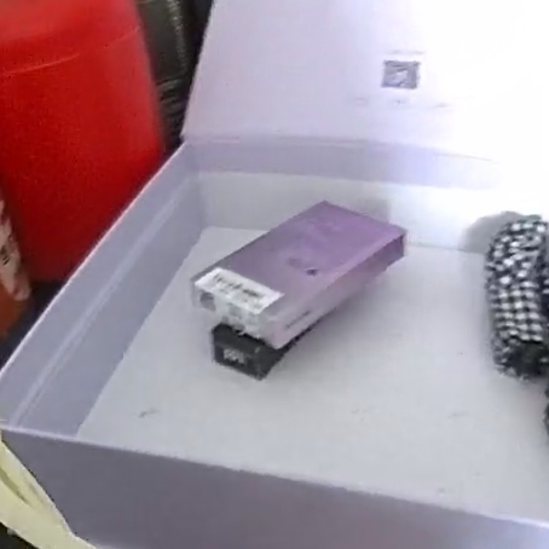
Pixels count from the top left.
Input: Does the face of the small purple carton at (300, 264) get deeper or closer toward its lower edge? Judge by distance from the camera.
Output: closer
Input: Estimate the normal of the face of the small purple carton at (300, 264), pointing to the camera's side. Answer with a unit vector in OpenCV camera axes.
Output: x=-0.08, y=-0.83, z=-0.56
